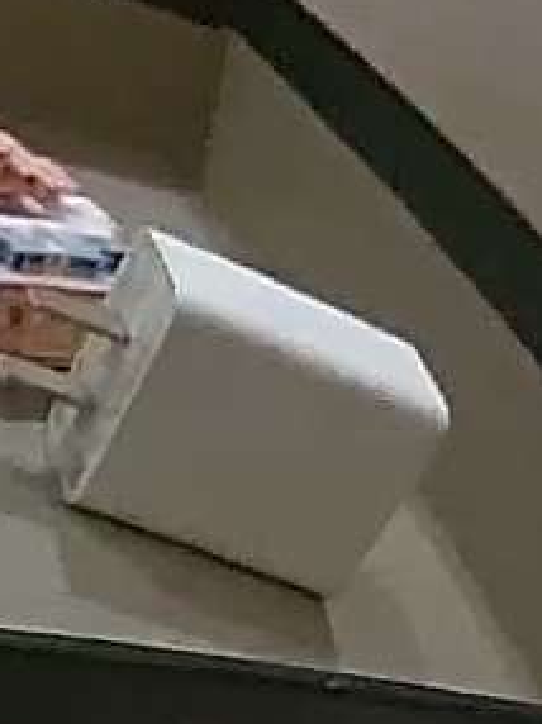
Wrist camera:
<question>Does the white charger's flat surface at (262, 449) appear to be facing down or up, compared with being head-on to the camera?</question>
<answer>Down</answer>
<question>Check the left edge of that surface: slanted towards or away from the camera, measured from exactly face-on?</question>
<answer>Towards</answer>
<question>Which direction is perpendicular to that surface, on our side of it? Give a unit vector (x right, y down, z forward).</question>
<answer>(0.26, 0.53, -0.80)</answer>
